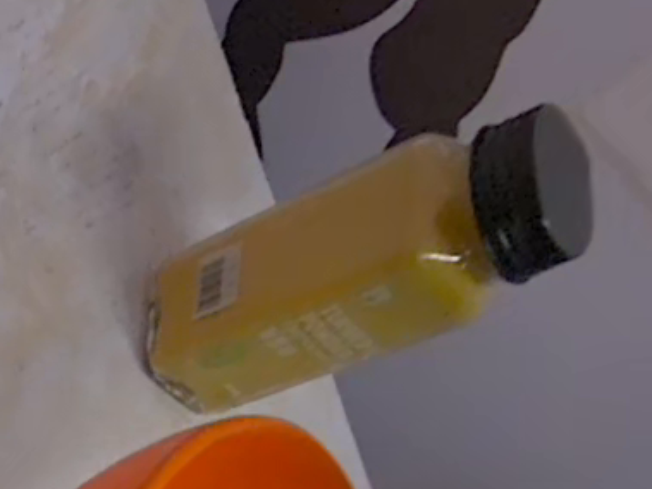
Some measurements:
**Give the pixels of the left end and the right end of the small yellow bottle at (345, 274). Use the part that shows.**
(147, 367) and (588, 161)

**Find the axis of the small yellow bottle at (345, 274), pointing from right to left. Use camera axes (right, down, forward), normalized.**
(-0.86, 0.36, 0.36)

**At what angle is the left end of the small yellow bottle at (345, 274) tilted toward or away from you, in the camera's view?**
Away by 21°

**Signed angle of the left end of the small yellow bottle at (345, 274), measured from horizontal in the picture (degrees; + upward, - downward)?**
-25

